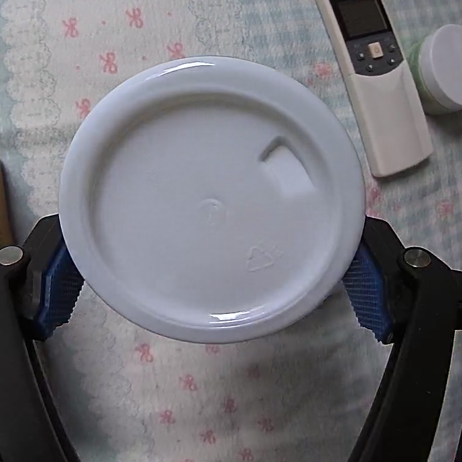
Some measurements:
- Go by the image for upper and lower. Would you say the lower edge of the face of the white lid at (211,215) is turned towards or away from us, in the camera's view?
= Away.
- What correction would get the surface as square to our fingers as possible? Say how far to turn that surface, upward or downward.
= Turn it 19° down.
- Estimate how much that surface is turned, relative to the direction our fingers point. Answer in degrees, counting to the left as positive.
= 1
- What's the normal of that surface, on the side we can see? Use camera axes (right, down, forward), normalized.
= (0.04, 0.31, -0.95)
